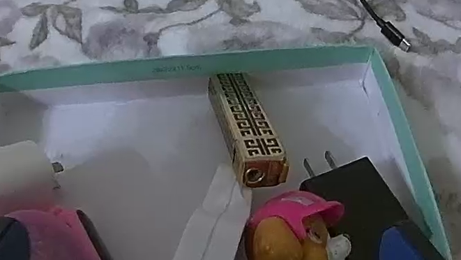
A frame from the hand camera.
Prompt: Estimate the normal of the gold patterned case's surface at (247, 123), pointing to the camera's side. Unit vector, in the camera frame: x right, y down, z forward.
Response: [0.06, -0.83, -0.56]

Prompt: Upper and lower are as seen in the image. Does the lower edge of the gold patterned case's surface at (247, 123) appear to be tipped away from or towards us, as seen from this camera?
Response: towards

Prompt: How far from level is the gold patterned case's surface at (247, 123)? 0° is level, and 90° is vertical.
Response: 23 deg

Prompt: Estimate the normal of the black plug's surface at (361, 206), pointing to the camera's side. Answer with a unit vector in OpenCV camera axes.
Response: [0.03, -0.57, -0.82]

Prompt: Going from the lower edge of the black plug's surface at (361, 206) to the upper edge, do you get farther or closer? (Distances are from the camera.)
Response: farther

